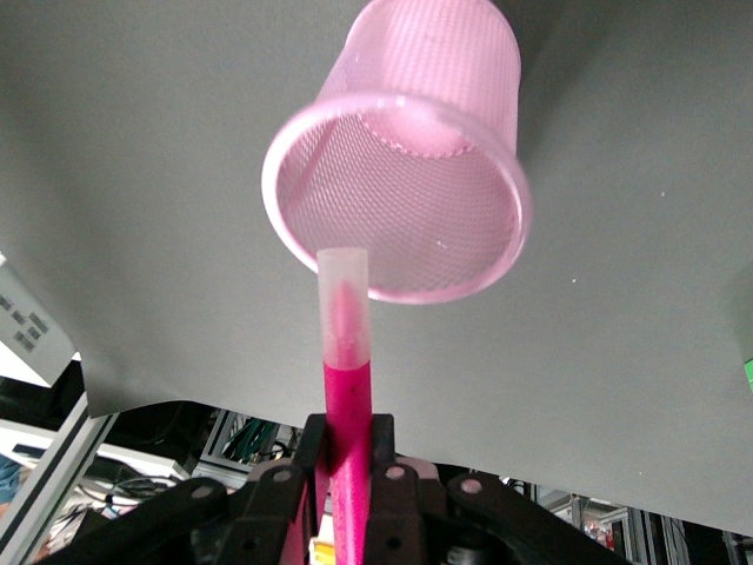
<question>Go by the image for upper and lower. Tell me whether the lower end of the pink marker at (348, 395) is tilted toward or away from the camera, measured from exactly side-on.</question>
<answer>away</answer>
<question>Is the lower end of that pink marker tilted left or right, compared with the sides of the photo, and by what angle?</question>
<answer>2° right</answer>
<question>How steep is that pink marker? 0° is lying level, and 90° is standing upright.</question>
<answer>39°</answer>
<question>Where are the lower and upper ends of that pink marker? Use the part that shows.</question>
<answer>(353, 564) and (344, 248)</answer>
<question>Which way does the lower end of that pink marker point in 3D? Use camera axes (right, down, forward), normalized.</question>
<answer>[0.01, 0.98, 0.20]</answer>
